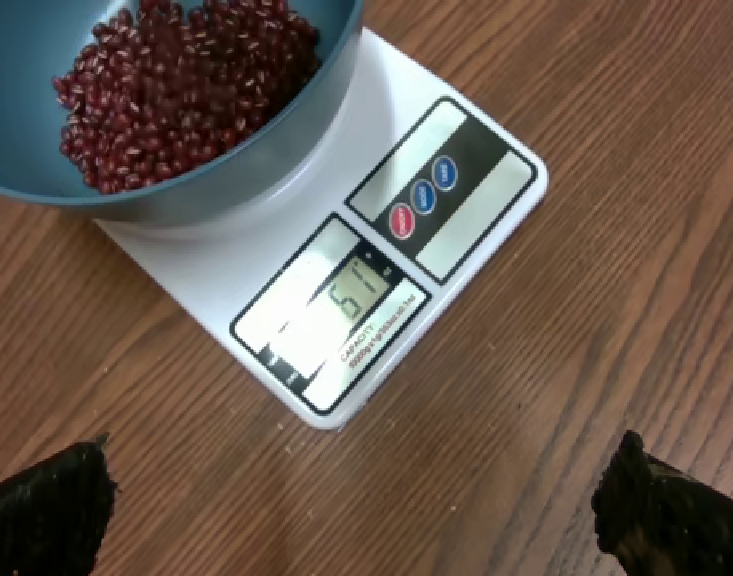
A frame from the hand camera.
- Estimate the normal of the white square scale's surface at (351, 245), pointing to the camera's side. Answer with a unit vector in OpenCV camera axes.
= [-0.03, -0.17, -0.98]
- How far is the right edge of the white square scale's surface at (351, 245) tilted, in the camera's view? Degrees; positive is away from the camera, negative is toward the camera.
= -4
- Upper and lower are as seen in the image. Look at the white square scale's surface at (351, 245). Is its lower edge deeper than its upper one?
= No
